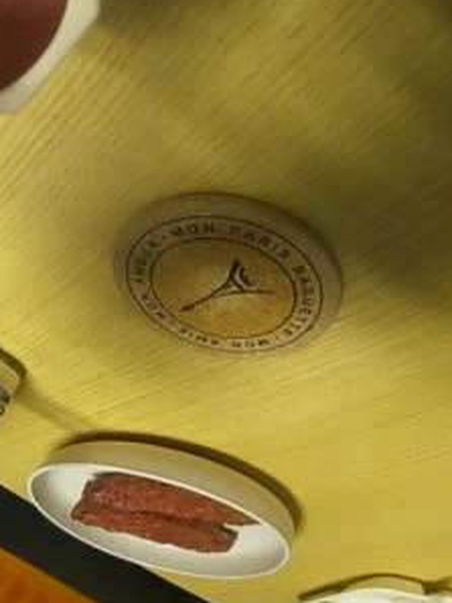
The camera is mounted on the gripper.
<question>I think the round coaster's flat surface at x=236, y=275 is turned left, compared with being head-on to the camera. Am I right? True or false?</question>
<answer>true</answer>
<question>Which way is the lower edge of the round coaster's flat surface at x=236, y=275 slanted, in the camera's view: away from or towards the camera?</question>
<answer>away</answer>
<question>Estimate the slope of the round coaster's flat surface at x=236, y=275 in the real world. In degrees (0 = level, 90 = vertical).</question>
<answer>1°</answer>
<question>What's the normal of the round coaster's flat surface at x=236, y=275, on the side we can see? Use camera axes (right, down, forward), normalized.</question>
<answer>x=-0.28, y=0.75, z=-0.60</answer>
